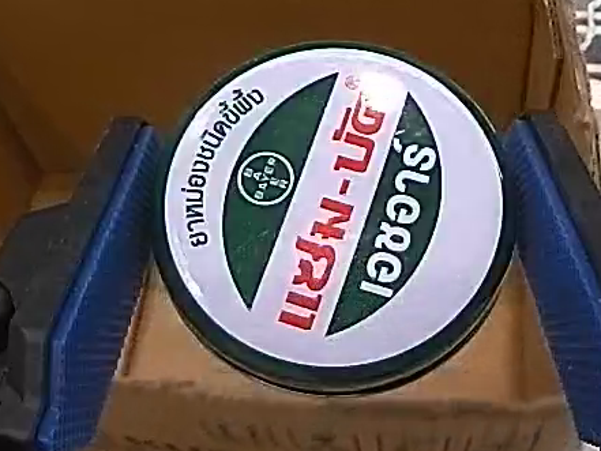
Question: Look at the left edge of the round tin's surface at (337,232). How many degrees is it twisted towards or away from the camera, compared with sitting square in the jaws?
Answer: Away by 2 degrees.

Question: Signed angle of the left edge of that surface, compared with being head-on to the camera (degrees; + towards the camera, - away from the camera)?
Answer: -1

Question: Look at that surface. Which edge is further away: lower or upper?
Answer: Upper.

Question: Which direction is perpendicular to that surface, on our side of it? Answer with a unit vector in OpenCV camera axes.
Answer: [-0.06, -0.24, -0.97]

